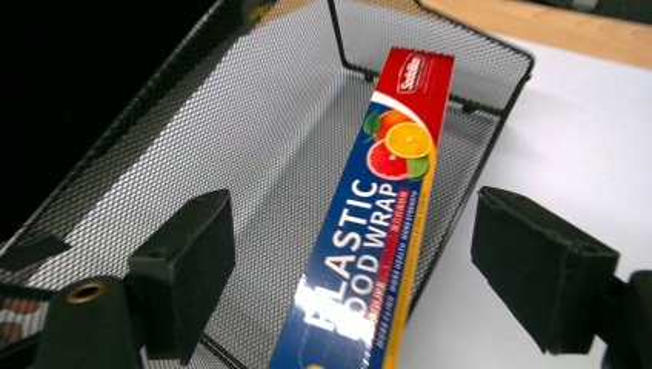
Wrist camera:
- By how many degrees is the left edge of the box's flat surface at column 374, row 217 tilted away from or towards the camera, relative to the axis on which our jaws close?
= 4° away
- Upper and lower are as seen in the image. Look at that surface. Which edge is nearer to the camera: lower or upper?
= Lower
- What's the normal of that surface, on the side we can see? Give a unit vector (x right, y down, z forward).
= (-0.07, -0.60, -0.80)
